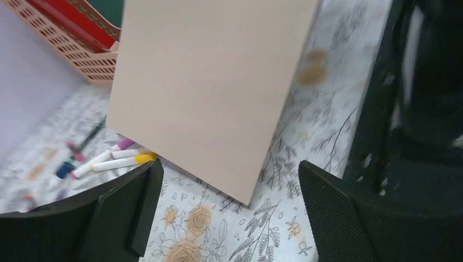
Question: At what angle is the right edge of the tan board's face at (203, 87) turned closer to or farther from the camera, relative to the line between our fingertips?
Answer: Closer by 28 degrees

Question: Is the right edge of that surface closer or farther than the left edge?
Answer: Closer

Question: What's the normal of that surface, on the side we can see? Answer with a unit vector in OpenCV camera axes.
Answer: x=-0.48, y=0.02, z=-0.88

